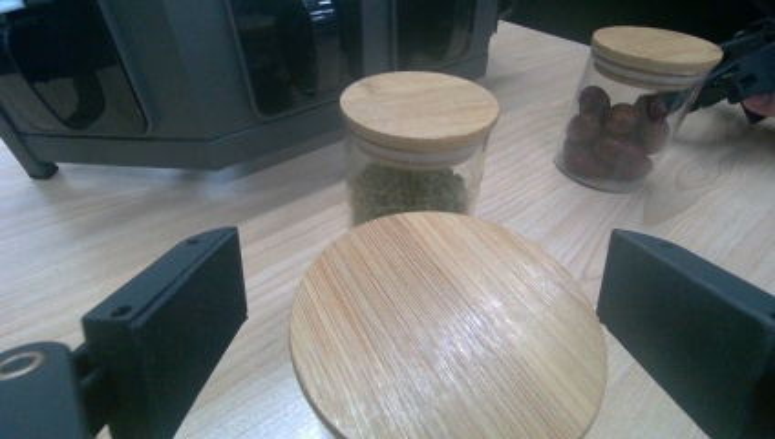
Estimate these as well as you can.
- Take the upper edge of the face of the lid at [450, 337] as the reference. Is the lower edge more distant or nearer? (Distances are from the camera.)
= nearer
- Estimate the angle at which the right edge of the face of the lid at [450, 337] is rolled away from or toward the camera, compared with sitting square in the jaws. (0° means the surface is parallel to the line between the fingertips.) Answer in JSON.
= {"direction": "away", "degrees": 1}
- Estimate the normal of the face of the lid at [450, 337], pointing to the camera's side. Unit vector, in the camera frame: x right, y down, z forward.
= (0.02, -0.75, -0.66)
